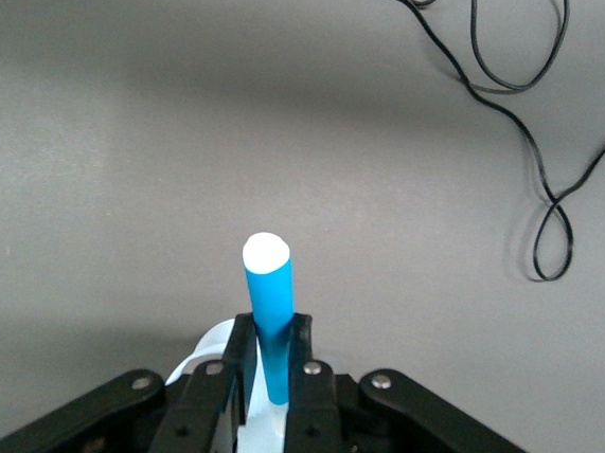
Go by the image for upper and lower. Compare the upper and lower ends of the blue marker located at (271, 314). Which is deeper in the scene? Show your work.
Ends: upper (264, 232); lower (278, 405)
Axis, lower to upper (right, down, forward): (0.00, -0.74, -0.67)
Result: The lower end.
